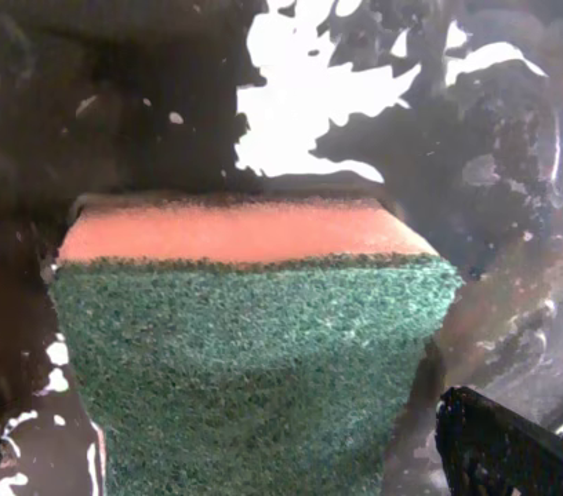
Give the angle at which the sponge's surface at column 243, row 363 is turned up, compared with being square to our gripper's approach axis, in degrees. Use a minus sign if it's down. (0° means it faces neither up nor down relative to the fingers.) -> -2
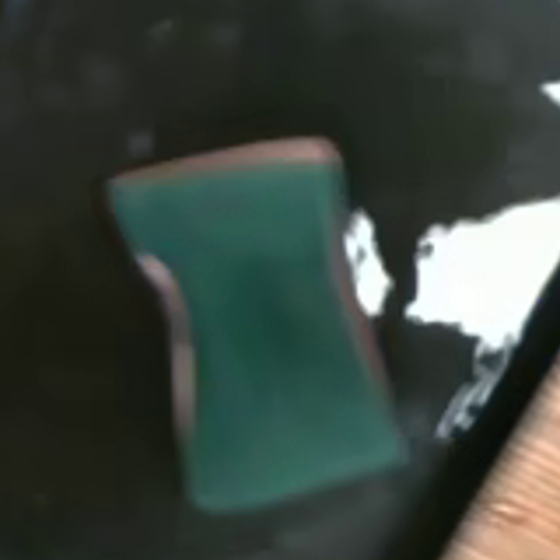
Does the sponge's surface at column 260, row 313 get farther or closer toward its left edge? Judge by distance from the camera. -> farther
